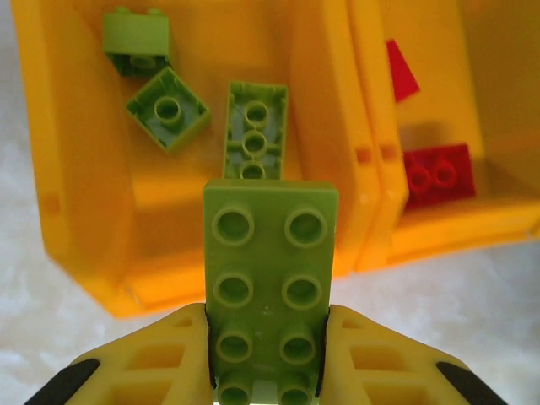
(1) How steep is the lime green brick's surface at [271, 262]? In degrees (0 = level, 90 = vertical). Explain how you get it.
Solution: Normal (right, down, forward): (0.00, 0.22, -0.98)
Up: (0.13, -0.01, -0.99)
Result: 15 degrees.
